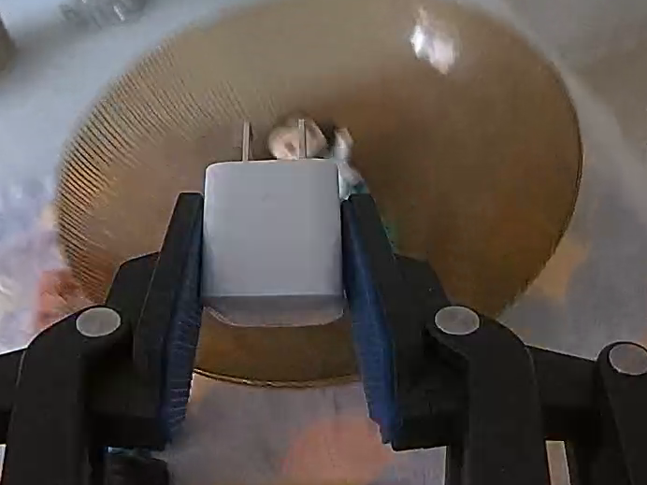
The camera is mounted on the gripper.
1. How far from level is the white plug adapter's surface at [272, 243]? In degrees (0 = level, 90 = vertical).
15°
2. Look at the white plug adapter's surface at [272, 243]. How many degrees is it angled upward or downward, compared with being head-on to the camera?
up by 24°
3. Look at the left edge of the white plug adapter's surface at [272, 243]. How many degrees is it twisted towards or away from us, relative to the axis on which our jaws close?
away by 3°
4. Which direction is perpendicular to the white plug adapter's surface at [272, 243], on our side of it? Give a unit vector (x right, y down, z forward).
[0.03, -0.41, -0.91]
